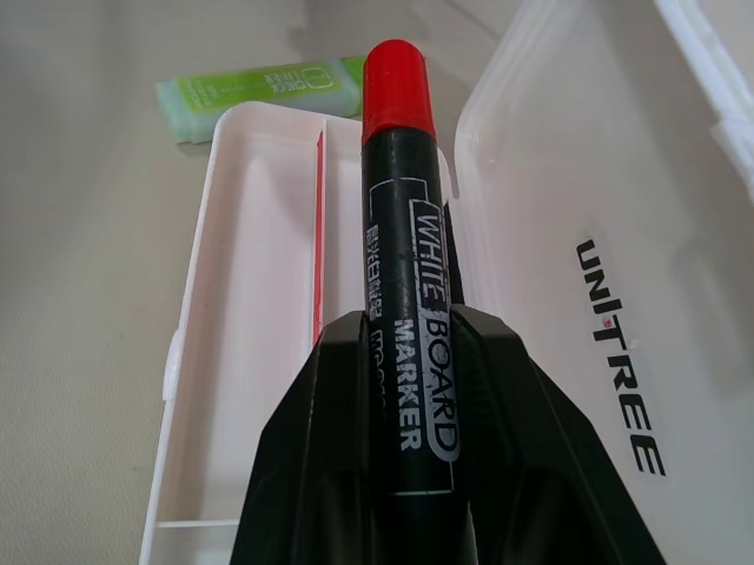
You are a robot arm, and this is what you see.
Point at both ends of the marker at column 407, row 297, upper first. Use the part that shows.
column 397, row 39 and column 416, row 564
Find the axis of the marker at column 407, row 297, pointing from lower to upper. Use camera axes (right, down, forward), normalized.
[-0.01, -0.91, 0.40]
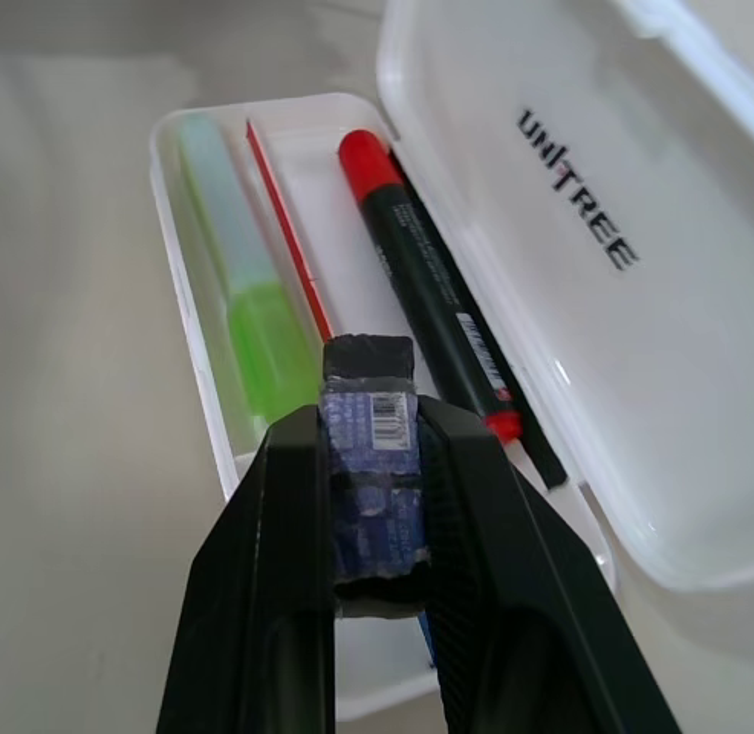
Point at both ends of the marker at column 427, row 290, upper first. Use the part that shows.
column 353, row 131 and column 498, row 446
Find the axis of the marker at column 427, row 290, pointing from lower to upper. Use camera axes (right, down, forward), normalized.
[-0.33, -0.85, 0.41]
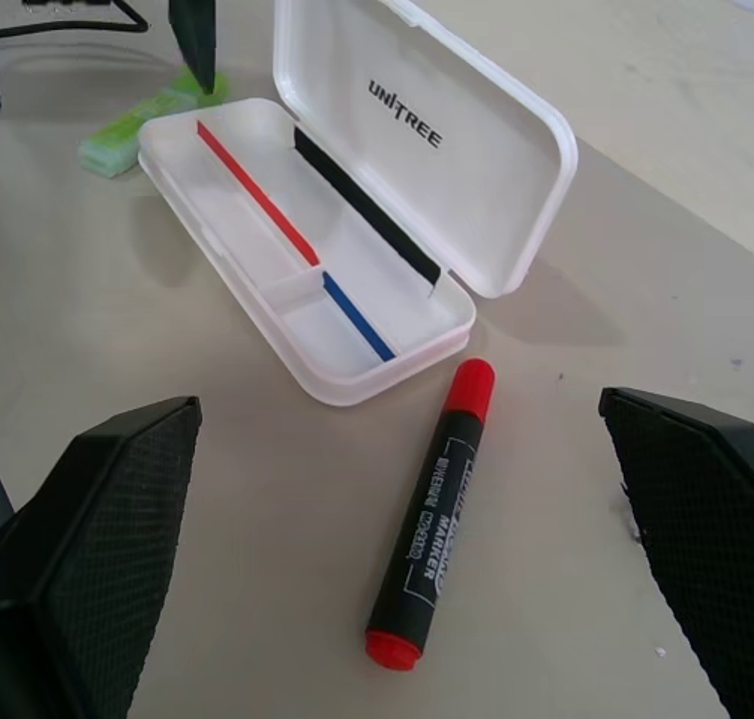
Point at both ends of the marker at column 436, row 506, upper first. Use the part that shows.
column 480, row 359 and column 387, row 668
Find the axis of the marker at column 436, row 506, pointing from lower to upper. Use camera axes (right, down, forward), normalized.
[0.32, -0.70, 0.64]
